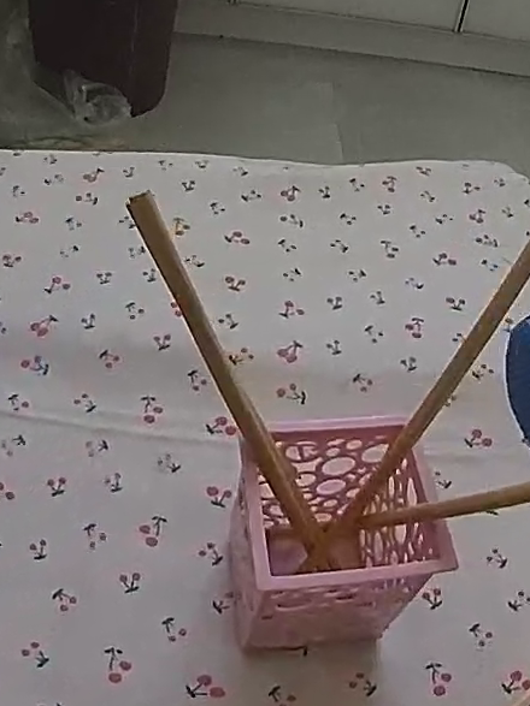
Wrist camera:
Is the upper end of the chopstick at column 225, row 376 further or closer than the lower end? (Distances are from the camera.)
closer

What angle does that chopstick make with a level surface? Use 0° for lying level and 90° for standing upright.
51 deg

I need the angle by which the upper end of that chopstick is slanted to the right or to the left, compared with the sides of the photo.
27 deg to the left

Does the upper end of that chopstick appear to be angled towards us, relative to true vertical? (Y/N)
N

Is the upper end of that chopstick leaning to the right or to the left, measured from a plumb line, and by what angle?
34 deg to the left

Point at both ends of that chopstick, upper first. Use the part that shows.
column 136, row 195 and column 318, row 552

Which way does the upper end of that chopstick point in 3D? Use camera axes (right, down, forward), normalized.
x=-0.39, y=-0.83, z=-0.39

